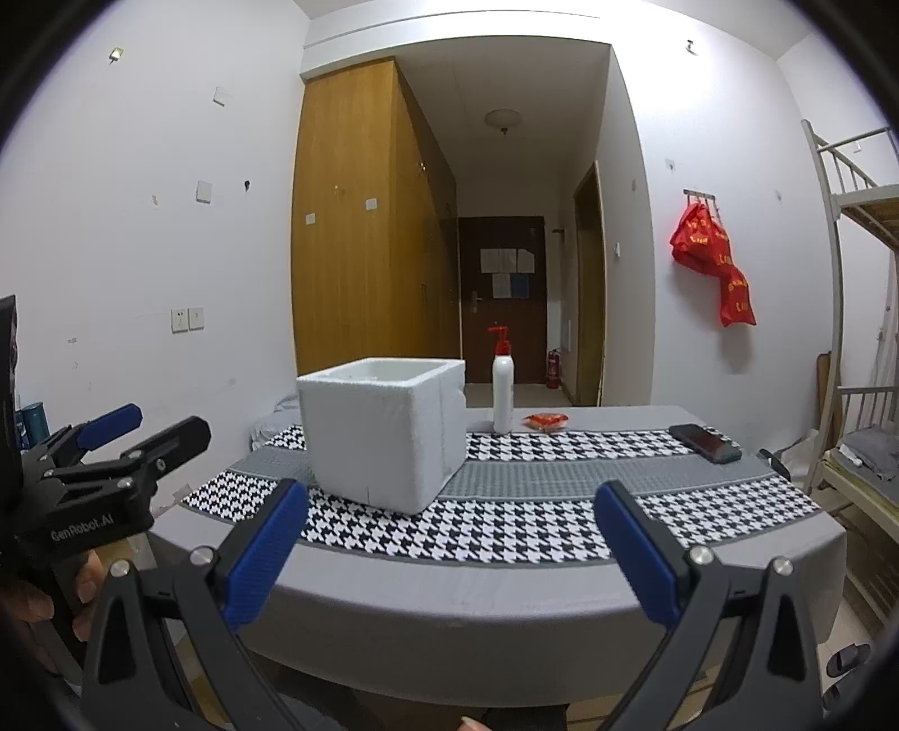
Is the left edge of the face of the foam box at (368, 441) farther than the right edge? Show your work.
Normal (right, down, forward): [-0.34, 0.17, -0.92]
Result: yes
